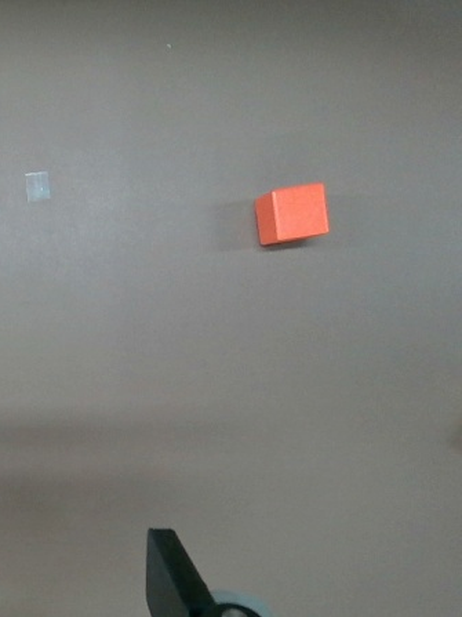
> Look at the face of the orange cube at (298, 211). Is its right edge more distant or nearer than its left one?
more distant
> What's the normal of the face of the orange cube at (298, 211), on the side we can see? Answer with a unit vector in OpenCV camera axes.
x=0.31, y=0.05, z=-0.95
